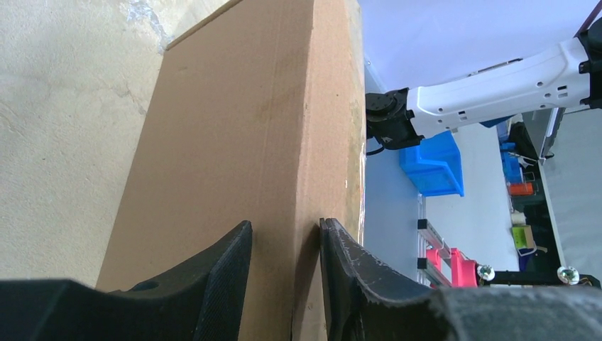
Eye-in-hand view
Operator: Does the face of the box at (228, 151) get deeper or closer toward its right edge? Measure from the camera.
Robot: Closer.
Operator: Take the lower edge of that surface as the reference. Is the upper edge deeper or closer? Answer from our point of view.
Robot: Deeper.
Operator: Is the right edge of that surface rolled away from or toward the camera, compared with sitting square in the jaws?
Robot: Toward.
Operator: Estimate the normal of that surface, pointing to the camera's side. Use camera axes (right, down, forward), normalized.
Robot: (-0.58, -0.34, -0.74)
